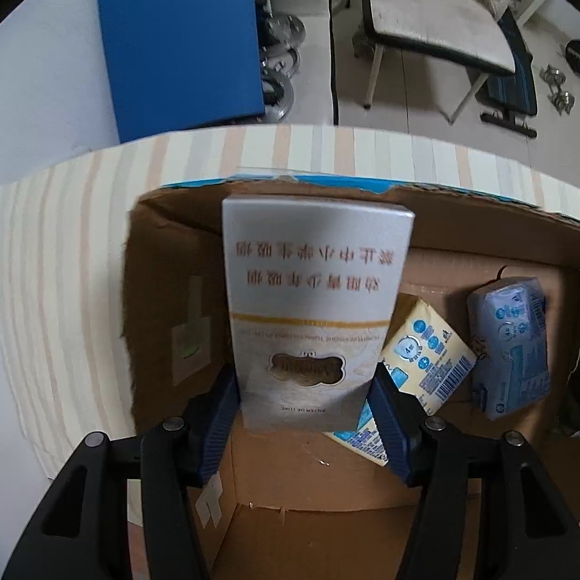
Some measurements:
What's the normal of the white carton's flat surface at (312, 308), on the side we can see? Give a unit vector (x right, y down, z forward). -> (-0.08, 0.48, -0.88)
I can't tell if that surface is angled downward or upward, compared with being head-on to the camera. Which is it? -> Down.
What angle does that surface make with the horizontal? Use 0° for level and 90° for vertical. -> 23 degrees.
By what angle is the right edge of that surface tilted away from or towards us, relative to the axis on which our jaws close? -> Towards by 3 degrees.
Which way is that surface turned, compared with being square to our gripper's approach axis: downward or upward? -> Down.
